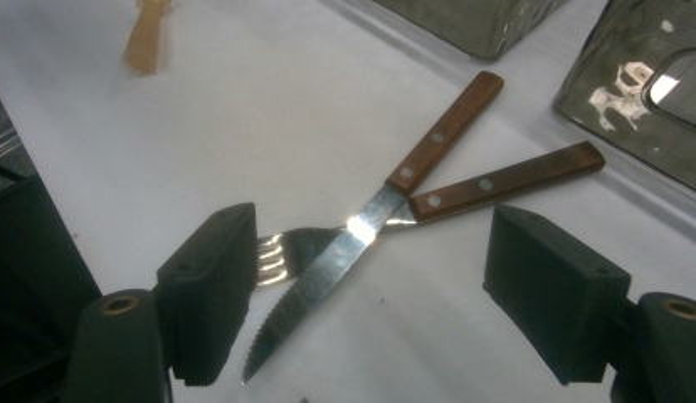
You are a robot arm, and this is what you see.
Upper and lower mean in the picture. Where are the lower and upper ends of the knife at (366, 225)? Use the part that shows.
(236, 374) and (496, 74)

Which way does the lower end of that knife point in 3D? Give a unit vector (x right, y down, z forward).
[-0.64, 0.71, -0.30]

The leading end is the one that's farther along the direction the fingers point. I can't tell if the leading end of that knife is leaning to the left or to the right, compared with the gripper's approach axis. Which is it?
Right.

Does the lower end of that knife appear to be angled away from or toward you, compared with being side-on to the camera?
Toward.

